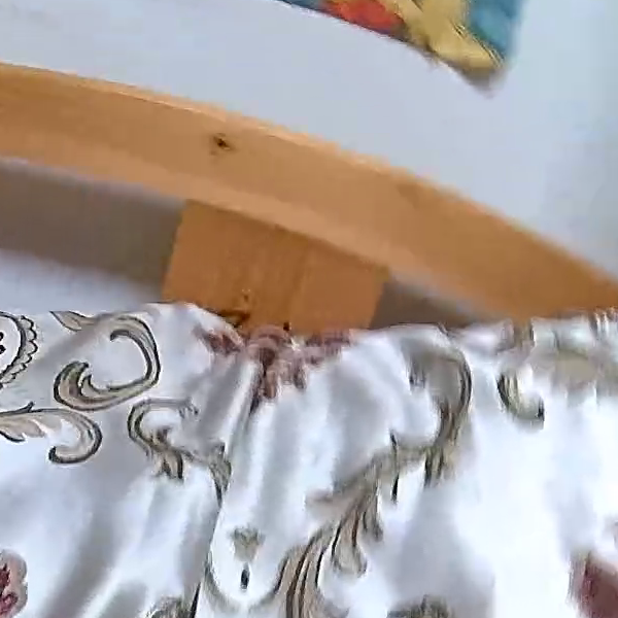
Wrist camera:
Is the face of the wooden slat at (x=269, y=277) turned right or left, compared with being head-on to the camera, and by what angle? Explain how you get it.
Normal (right, down, forward): x=0.09, y=0.16, z=-0.98
Result: 2 deg right
